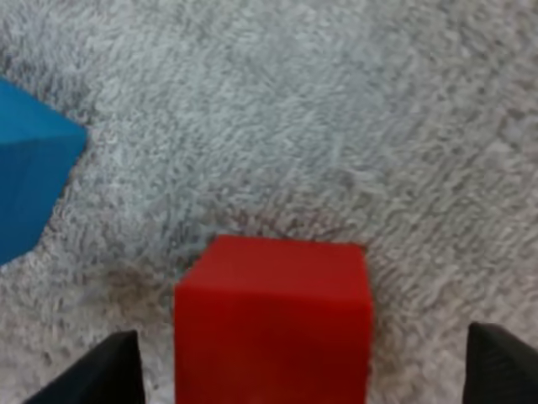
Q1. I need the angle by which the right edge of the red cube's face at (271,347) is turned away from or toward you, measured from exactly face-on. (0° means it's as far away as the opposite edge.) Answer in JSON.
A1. {"direction": "toward", "degrees": 7}

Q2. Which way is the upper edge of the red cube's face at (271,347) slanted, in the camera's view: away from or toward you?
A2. toward

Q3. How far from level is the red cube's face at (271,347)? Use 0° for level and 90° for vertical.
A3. 2°

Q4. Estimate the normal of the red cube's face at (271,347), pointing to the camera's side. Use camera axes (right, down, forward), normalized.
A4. x=-0.12, y=0.14, z=-0.98

